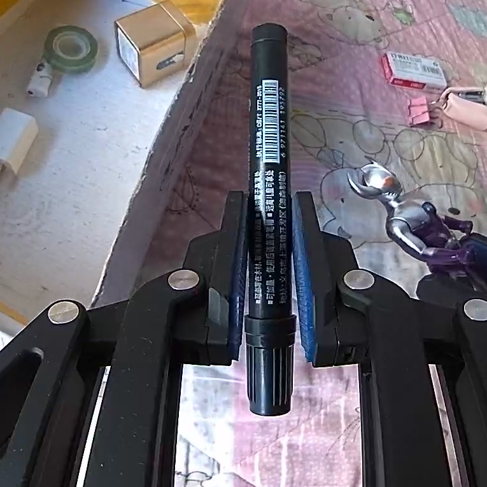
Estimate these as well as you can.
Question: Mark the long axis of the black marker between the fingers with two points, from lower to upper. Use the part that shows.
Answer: column 269, row 415 and column 269, row 23

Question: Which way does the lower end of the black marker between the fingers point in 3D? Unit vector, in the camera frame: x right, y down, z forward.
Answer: x=-0.01, y=1.00, z=-0.04

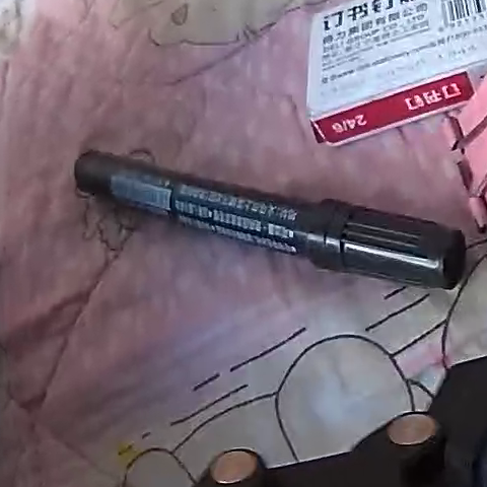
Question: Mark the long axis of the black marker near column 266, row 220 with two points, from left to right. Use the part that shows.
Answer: column 74, row 164 and column 465, row 265

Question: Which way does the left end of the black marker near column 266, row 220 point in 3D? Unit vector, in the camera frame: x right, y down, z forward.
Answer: x=-0.75, y=-0.19, z=0.63

